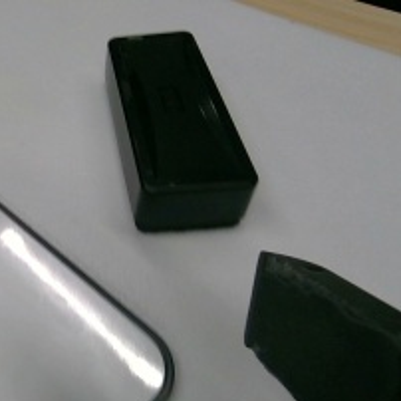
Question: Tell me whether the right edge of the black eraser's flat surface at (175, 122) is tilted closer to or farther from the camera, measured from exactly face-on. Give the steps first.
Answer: Normal (right, down, forward): [0.19, -0.64, -0.74]
Result: Farther

